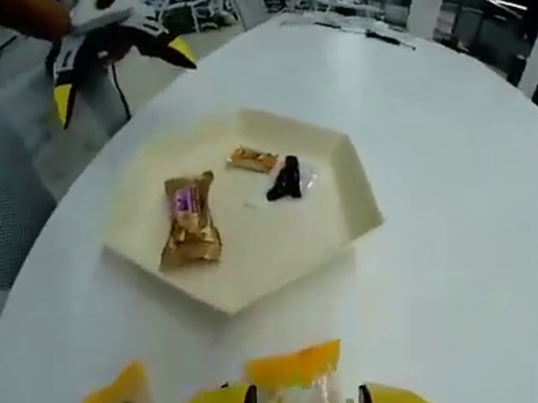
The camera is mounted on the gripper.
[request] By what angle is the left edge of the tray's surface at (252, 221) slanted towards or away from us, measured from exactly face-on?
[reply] 4° away from us
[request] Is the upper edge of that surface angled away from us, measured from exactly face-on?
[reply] yes
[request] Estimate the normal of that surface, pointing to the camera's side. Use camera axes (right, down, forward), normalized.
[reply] (-0.01, -0.72, -0.69)
